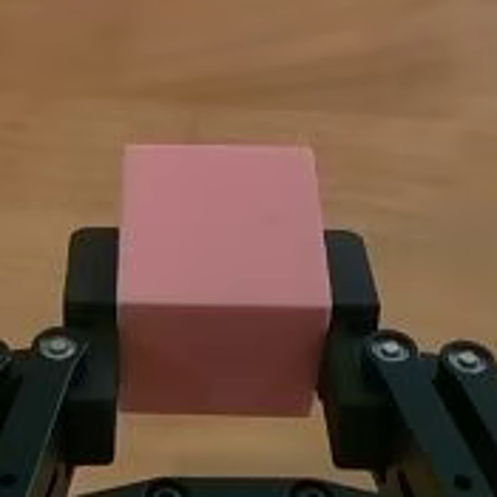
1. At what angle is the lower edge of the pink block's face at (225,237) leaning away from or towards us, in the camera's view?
towards us by 38 deg
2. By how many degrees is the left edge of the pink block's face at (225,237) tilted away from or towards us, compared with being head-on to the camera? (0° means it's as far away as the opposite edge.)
towards us by 6 deg
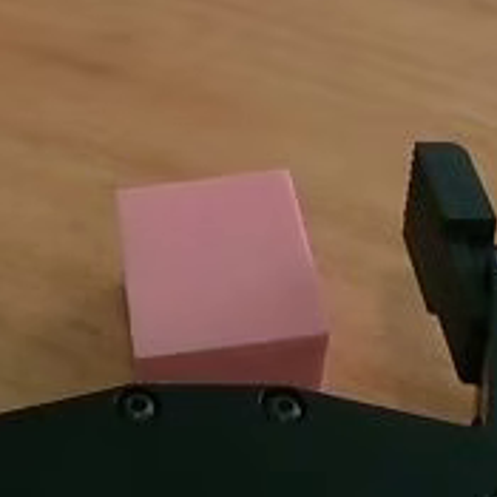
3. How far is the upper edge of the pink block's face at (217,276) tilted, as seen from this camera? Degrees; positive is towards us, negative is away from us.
-28
